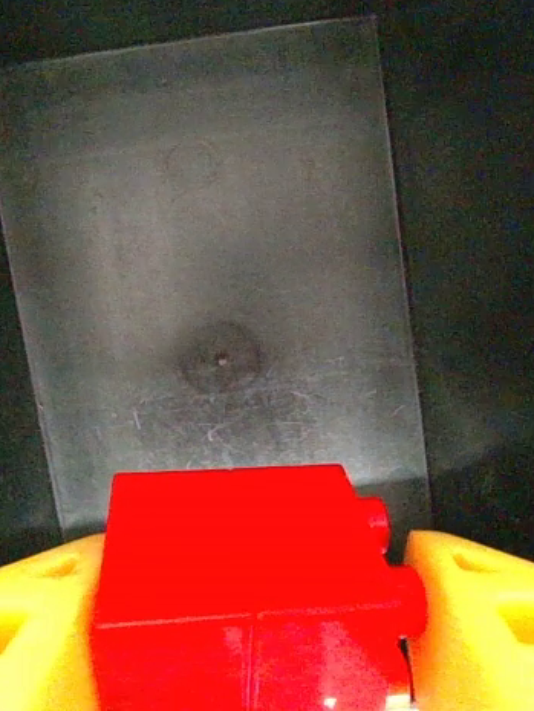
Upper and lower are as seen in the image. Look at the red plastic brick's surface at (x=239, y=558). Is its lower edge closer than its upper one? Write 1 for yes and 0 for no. 1
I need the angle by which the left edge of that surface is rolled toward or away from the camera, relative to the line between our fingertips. toward by 2°
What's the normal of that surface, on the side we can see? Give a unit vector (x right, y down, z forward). x=0.02, y=-0.91, z=-0.41
